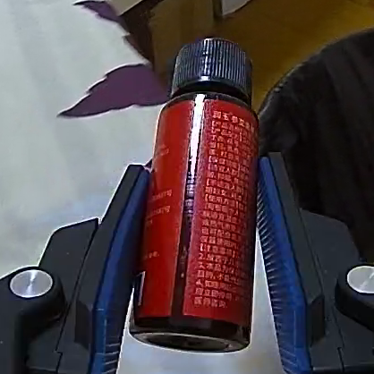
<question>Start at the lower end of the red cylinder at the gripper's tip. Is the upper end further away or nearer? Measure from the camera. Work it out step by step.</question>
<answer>Ends: upper (220, 39); lower (186, 350)
Axis, lower to upper (right, down, forward): [0.11, -0.89, 0.45]
Result: Further away</answer>
